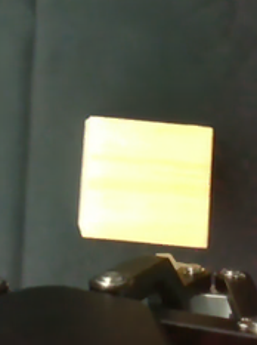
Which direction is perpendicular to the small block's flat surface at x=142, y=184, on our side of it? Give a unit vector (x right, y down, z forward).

x=0.05, y=-0.01, z=-1.00

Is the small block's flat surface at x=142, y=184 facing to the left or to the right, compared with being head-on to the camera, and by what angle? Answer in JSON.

{"direction": "right", "degrees": 4}

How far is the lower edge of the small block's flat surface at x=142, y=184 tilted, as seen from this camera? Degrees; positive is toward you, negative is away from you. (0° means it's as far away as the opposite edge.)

-1

